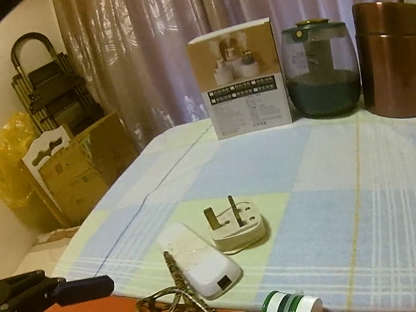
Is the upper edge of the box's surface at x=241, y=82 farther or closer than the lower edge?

closer

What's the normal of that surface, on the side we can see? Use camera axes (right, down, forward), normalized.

(-0.20, 0.46, -0.86)

